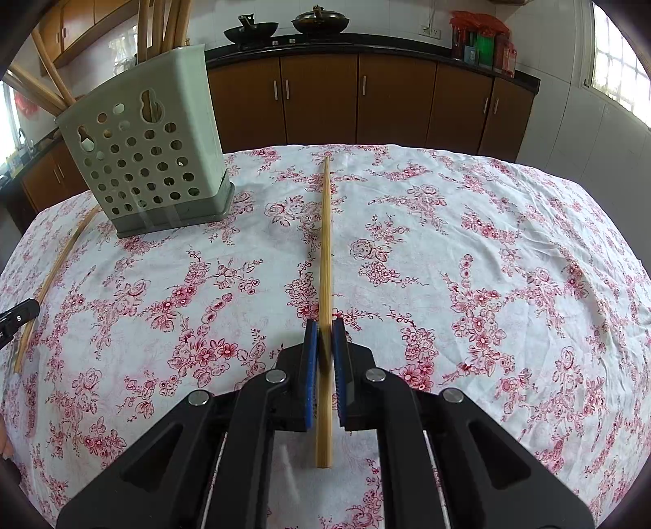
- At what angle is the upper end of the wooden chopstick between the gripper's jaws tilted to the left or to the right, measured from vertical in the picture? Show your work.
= Ends: upper <326, 156>; lower <324, 467>
Result: 0°.
